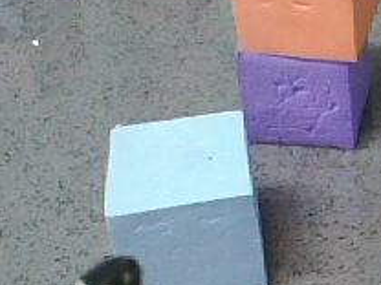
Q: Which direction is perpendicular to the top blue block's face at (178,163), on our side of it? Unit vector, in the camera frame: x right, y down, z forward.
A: [-0.16, -0.76, -0.63]
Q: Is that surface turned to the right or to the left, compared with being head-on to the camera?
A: Left.
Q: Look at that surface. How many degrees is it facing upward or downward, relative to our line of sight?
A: Up by 49 degrees.
